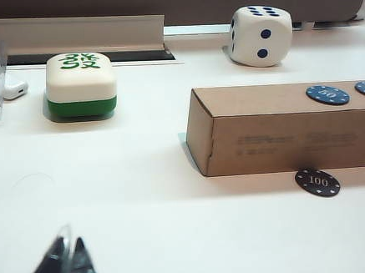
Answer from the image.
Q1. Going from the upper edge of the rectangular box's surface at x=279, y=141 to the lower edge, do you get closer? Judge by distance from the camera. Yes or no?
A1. no

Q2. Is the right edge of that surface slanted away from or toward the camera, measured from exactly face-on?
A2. away from the camera

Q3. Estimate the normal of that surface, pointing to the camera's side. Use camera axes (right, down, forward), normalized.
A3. [0.27, 0.49, -0.83]

